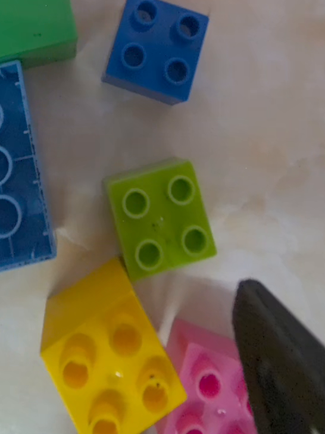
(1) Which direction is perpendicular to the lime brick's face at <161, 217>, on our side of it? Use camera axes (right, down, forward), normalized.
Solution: x=0.22, y=0.19, z=-0.96
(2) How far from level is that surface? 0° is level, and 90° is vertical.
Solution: 2 degrees
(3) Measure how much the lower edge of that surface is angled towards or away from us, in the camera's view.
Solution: away from us by 11 degrees
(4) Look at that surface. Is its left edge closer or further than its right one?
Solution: closer
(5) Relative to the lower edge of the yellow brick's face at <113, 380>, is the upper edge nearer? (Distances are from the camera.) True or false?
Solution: true
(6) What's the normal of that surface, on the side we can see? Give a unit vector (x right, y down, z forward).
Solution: x=0.21, y=0.22, z=-0.95
